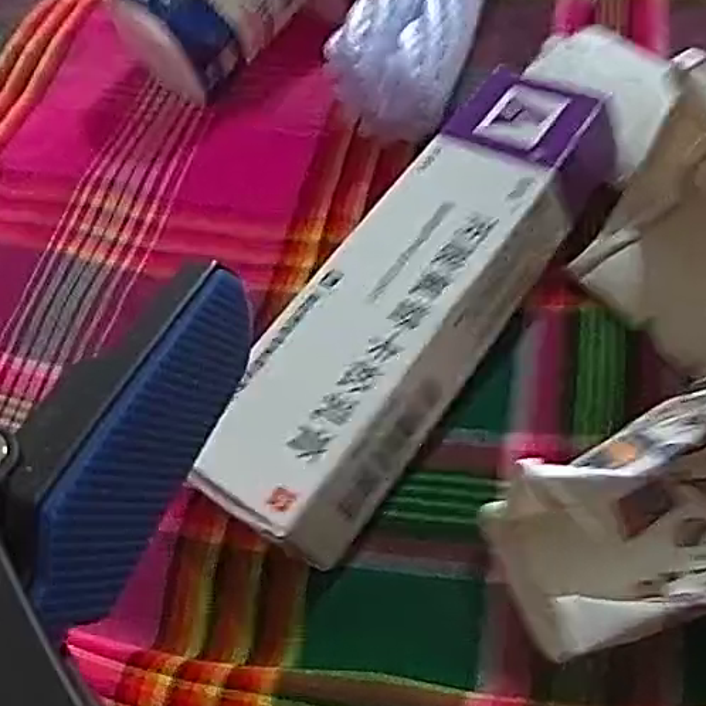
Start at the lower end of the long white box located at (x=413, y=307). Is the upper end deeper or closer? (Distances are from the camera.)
Deeper
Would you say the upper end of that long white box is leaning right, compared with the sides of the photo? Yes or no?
Yes
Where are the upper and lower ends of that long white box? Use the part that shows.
(x=578, y=83) and (x=250, y=527)
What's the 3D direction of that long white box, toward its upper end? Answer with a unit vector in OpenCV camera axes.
[0.58, -0.77, 0.28]
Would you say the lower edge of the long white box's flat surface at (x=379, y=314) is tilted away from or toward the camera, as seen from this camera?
Toward
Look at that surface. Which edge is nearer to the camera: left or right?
Right
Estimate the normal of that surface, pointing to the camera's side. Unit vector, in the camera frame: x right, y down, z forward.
[-0.25, -0.50, -0.83]
